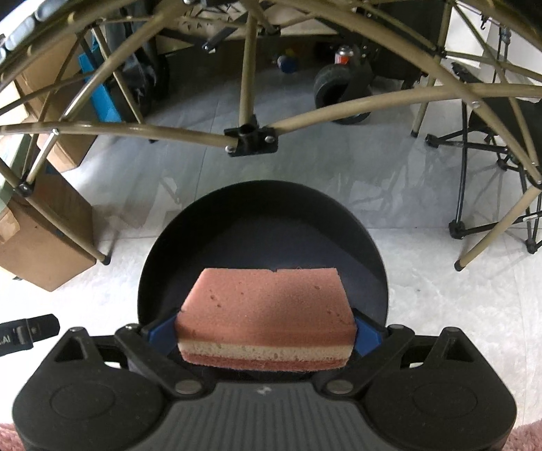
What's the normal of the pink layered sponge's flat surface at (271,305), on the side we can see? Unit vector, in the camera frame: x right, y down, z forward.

[0.01, -0.94, -0.33]

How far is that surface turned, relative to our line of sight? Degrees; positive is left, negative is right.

-1

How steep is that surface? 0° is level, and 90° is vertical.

41°.

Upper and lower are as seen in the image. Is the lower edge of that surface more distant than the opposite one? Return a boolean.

False

